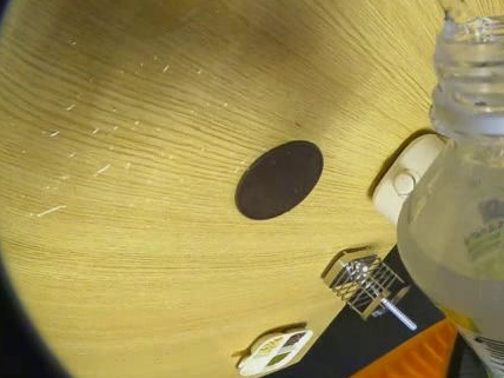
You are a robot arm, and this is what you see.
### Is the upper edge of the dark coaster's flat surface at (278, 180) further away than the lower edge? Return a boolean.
false

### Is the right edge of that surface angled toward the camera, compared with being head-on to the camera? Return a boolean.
false

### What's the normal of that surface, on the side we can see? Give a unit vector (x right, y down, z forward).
(0.53, 0.61, -0.58)

